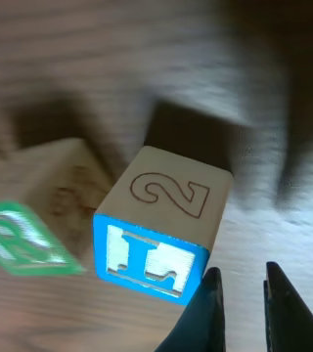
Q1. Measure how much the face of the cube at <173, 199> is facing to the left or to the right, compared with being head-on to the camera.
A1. 5° to the right

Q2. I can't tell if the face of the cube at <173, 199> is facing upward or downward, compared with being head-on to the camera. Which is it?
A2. Upward

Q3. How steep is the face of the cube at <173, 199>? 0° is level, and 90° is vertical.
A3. 84°

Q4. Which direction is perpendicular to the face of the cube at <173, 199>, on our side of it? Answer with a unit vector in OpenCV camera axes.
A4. [0.04, -0.67, -0.74]

